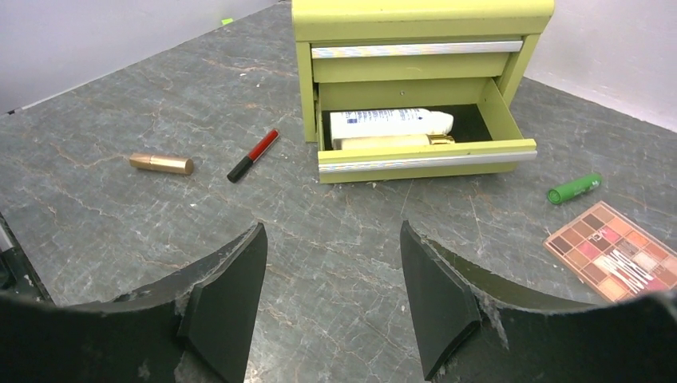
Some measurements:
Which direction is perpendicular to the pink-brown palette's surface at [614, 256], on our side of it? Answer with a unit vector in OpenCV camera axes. x=-0.01, y=-0.64, z=-0.77
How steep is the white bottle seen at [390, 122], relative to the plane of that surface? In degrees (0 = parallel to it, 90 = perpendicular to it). 2°
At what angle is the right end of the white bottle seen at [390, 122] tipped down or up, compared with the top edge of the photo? 2° up
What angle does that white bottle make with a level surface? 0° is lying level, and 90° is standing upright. 2°
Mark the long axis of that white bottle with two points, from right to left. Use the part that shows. [453, 121] and [330, 124]
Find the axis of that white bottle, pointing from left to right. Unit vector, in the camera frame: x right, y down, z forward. x=1.00, y=-0.04, z=0.07
